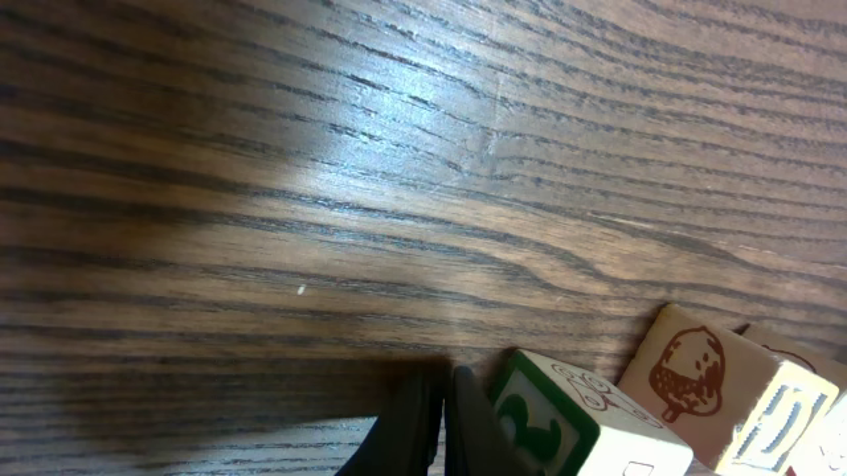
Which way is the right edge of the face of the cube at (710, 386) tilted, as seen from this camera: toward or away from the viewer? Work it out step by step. Normal (right, down, forward): x=-0.82, y=-0.35, z=-0.44
Result: Toward the viewer.
